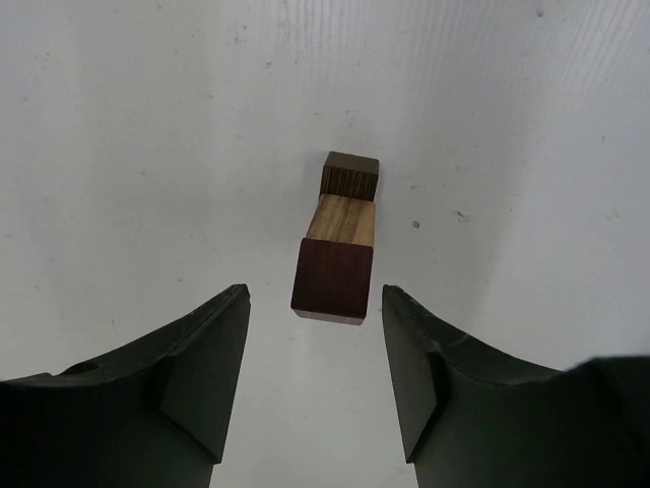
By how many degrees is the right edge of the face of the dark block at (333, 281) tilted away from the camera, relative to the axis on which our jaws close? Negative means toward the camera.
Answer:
2
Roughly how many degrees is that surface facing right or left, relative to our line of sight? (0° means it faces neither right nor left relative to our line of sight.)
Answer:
3° right
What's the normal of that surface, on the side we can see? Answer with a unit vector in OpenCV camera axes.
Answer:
x=0.03, y=-0.11, z=-0.99
